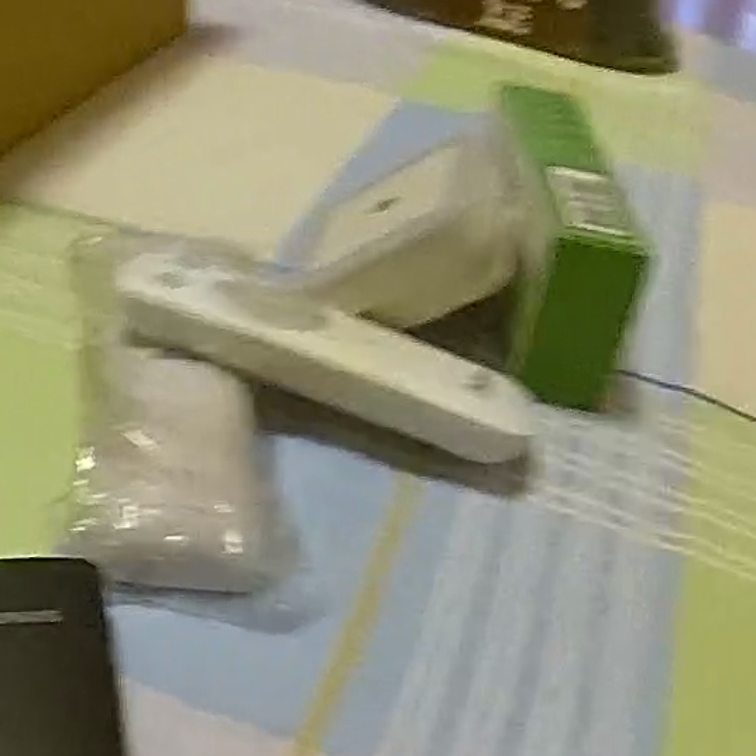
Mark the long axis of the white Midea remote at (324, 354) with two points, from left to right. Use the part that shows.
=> (113, 278) and (530, 439)
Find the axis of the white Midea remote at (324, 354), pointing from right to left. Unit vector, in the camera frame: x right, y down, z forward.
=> (-0.93, -0.36, -0.05)
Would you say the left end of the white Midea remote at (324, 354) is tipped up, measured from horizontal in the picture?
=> Yes.
